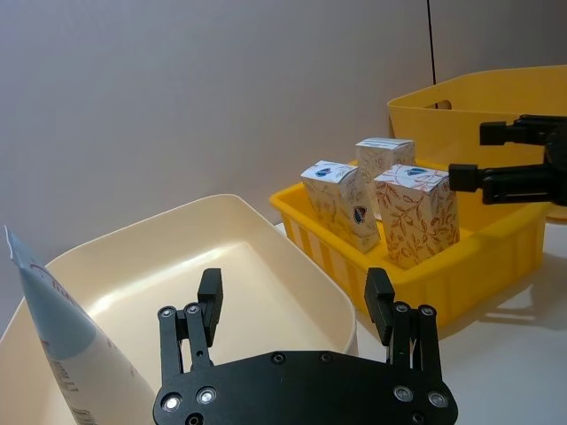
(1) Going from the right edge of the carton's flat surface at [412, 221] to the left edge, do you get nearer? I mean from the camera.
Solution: no
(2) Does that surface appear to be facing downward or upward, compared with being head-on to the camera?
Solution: downward
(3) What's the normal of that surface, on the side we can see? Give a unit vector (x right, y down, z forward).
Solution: (-0.78, 0.48, -0.40)
